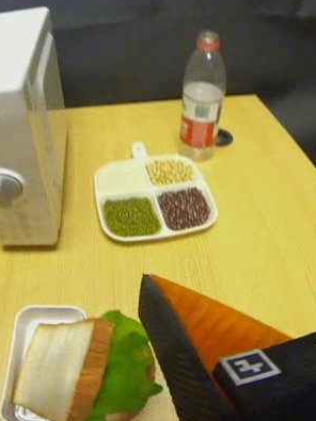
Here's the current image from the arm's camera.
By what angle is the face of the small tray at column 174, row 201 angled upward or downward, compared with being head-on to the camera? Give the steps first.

Normal (right, down, forward): (0.05, -0.63, -0.77)
Result: up by 41 degrees

